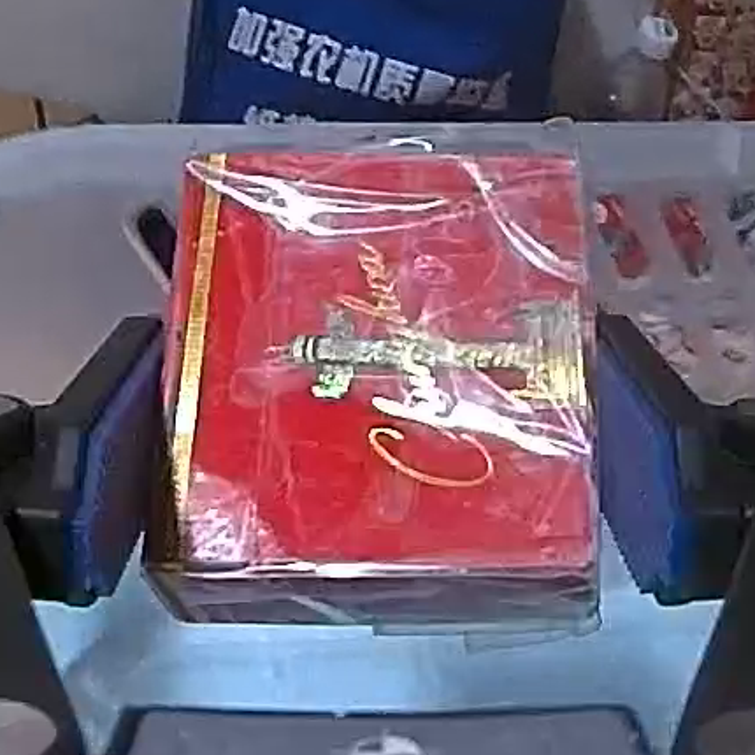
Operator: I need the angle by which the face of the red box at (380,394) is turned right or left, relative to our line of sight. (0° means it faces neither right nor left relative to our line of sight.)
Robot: 2° left
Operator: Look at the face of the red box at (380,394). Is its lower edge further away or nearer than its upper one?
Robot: Nearer
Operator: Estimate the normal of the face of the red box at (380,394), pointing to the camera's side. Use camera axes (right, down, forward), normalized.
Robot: [-0.03, -0.25, -0.97]
